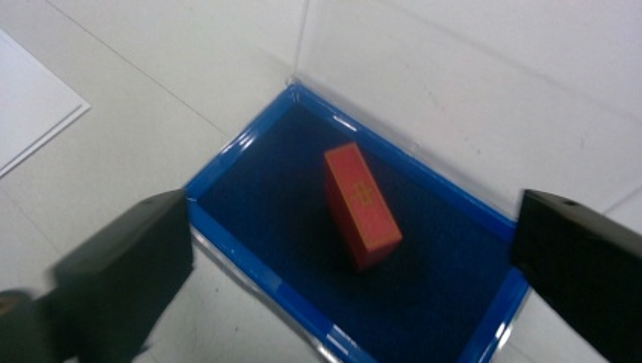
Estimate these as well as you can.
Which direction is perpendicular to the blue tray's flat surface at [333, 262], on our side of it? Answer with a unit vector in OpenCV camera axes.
[-0.02, -0.41, -0.91]

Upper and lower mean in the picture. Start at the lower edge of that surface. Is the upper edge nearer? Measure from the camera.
No

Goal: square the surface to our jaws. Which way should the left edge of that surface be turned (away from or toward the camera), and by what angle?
Turn it 2° toward the camera

